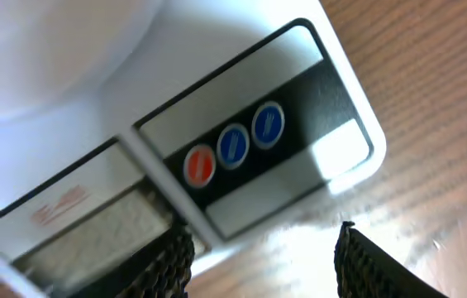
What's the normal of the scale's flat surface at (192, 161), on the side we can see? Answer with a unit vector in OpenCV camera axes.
(-0.04, 0.27, -0.96)

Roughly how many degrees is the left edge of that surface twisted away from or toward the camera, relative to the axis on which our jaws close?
4° toward.

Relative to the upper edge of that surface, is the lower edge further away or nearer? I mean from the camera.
Further away.

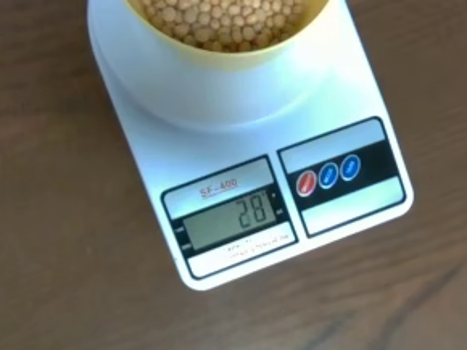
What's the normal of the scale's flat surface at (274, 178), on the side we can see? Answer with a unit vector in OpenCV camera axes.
(0.04, -0.14, -0.99)

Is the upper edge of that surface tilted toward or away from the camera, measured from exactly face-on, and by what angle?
8° away.

